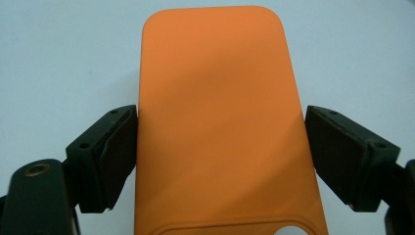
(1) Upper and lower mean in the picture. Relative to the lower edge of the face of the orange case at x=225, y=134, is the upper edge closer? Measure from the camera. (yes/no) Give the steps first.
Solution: Normal (right, down, forward): [0.05, -0.28, -0.96]
Result: no
